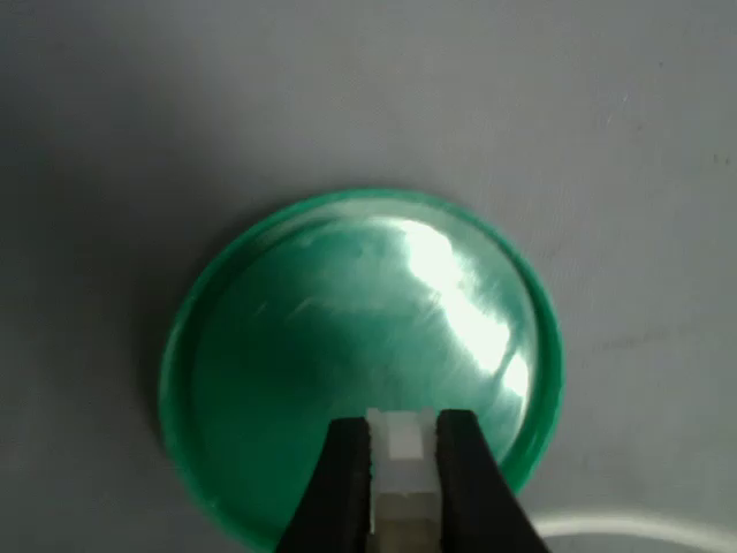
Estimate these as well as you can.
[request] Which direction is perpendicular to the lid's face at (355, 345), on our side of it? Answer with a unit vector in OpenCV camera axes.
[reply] x=0.10, y=0.26, z=-0.96
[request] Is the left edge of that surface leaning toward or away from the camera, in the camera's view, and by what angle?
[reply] 5 deg toward.
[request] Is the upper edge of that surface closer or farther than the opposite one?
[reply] Closer.
